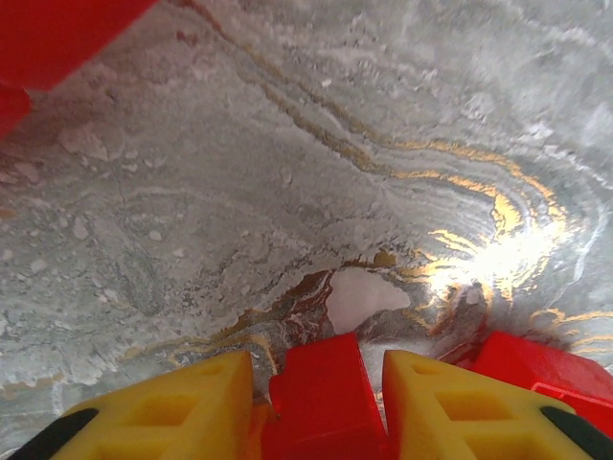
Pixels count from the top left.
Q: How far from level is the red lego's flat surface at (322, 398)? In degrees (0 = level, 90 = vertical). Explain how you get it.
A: Normal (right, down, forward): x=-0.27, y=-0.91, z=-0.32
Up: x=0.00, y=0.31, z=-0.95
Result: 89 deg
